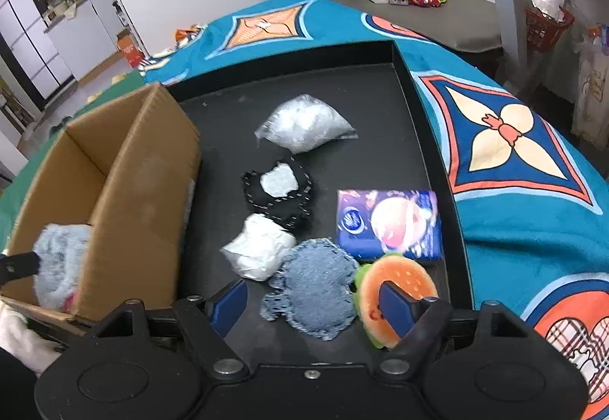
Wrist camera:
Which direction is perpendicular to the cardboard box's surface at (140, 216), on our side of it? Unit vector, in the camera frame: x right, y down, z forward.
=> x=0.97, y=-0.15, z=-0.20
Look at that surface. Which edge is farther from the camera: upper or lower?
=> upper
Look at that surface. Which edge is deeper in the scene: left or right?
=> right
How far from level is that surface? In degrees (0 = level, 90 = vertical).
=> 88°
